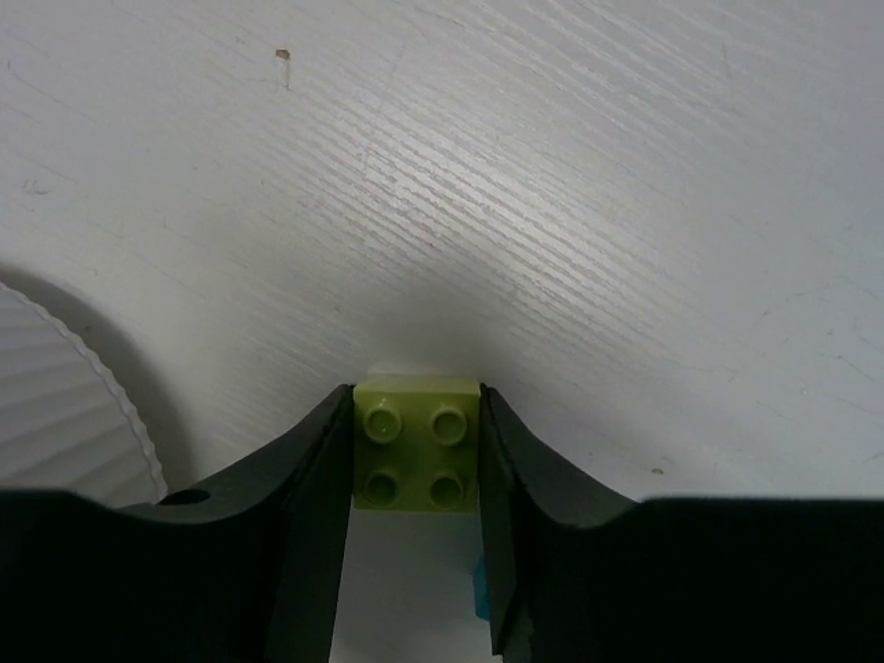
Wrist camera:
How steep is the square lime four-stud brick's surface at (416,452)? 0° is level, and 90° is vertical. 3°
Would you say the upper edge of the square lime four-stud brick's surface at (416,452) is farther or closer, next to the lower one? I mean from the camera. Closer
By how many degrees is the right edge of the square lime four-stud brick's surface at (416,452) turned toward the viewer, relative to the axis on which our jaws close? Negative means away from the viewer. -2
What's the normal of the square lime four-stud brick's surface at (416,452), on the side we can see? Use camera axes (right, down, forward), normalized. x=0.03, y=0.08, z=-1.00
